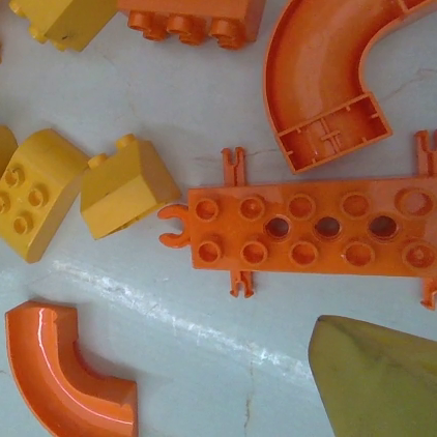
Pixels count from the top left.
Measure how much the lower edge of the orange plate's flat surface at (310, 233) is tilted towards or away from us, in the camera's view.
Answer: 10 degrees away from us
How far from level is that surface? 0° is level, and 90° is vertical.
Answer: 1 degree
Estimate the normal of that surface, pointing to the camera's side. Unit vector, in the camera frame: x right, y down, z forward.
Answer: x=-0.18, y=0.14, z=-0.97
